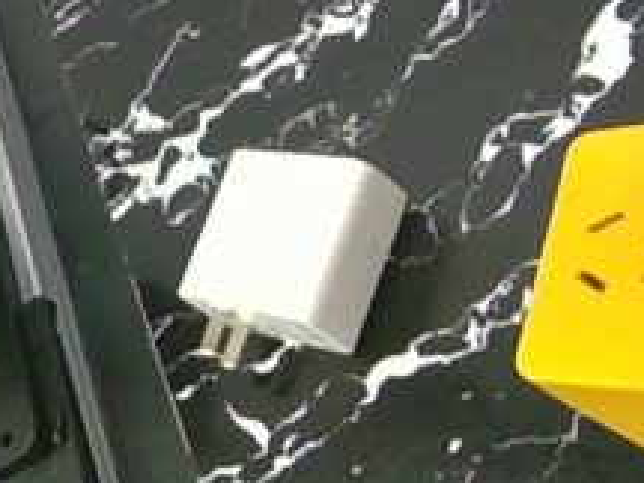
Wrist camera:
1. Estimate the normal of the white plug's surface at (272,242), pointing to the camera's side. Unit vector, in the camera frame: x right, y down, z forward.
x=-0.51, y=-0.39, z=-0.76
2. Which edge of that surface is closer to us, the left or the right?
the right edge
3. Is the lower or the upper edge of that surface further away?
the upper edge
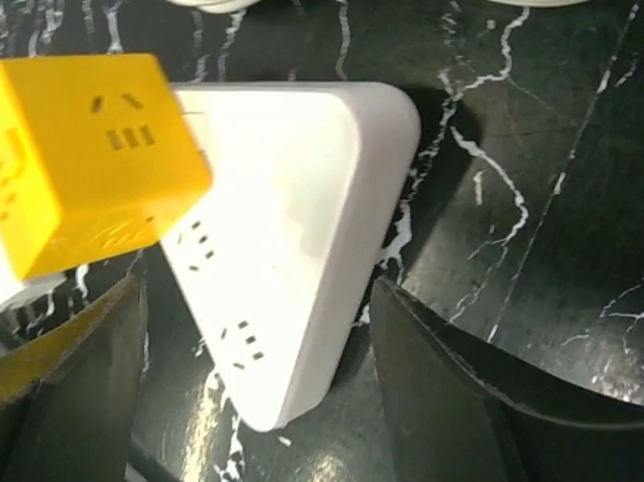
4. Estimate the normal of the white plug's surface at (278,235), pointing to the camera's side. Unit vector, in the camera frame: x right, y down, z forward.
x=-0.64, y=0.24, z=-0.73
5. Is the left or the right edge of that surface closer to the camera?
the right edge
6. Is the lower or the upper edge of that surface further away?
the lower edge
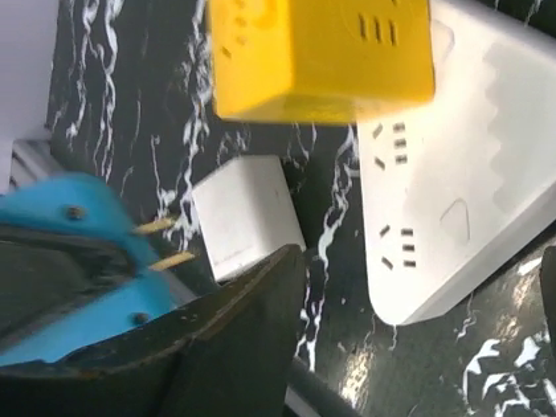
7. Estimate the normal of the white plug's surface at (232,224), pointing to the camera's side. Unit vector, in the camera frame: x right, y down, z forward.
x=-0.77, y=0.08, z=-0.63
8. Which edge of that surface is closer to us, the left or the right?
the right edge
